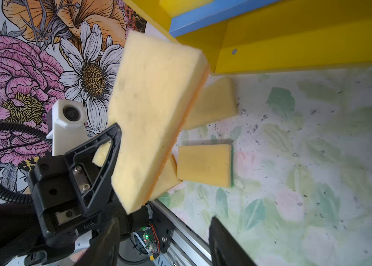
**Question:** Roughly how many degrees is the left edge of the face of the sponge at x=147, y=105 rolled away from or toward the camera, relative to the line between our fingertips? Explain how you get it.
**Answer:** Normal (right, down, forward): [-0.53, -0.02, -0.85]
Line between the fingertips: [0.99, 0.00, 0.16]
Result: away by 41 deg

